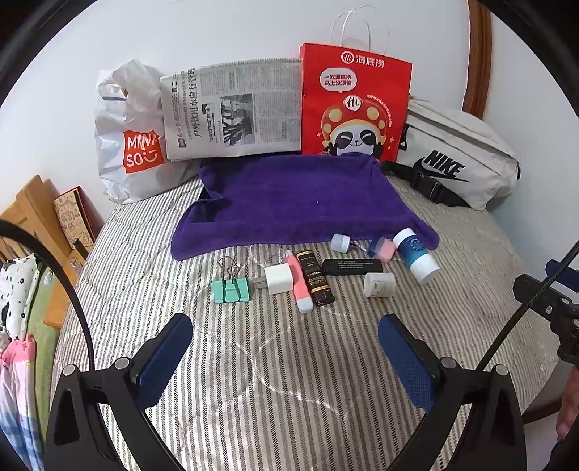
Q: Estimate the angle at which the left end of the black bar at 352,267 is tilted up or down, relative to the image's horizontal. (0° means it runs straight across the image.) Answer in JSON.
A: {"direction": "down", "degrees": 2}
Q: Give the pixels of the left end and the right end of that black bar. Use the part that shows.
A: 320,268 and 383,265
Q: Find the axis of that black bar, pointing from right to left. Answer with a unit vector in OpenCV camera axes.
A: x=-1.00, y=0.02, z=-0.03
